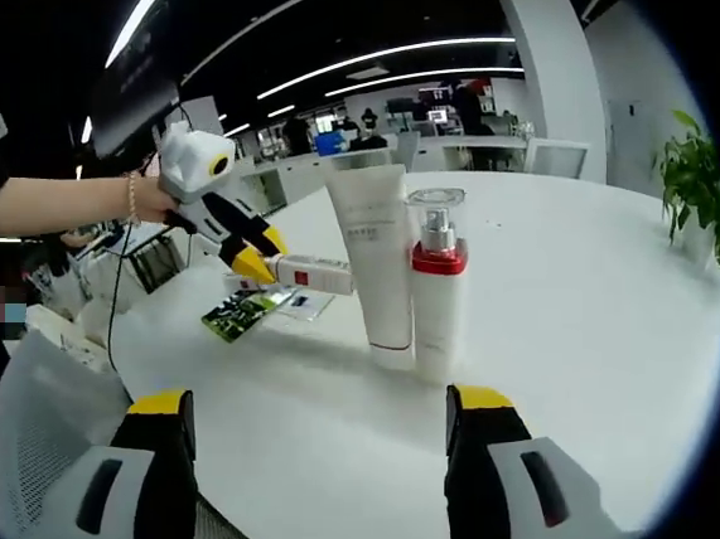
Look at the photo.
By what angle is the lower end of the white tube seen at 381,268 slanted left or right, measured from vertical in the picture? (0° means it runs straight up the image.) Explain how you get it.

Ends: lower 392,371; upper 363,166
Result: right by 8 degrees

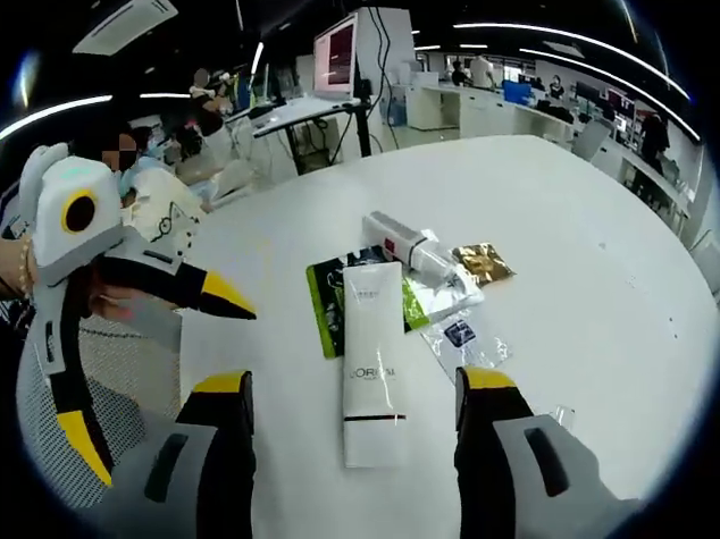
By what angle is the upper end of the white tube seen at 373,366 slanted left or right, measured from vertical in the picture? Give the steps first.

Ends: upper 371,263; lower 372,467
Result: 0 degrees

